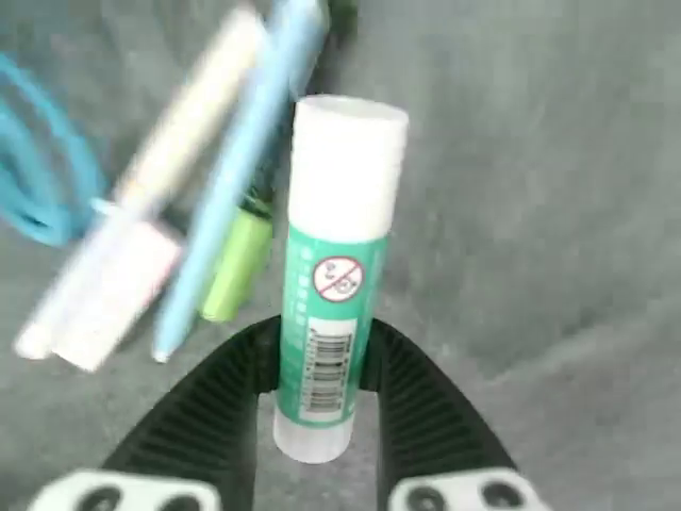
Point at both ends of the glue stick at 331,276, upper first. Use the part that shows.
354,98 and 308,462
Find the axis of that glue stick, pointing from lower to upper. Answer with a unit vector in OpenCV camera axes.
x=0.12, y=-0.86, z=-0.49
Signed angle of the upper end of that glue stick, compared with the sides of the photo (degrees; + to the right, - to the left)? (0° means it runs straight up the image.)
7
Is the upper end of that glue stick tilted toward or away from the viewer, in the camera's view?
toward the viewer
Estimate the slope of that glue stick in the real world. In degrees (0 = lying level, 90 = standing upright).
15 deg
